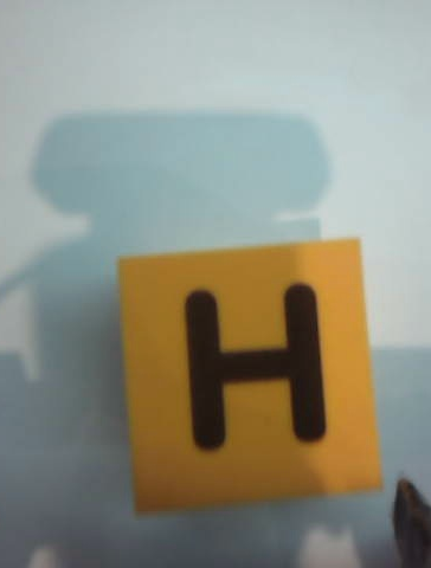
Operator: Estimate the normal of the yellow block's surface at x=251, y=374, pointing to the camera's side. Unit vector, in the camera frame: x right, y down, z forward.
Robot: (-0.02, -0.04, -1.00)
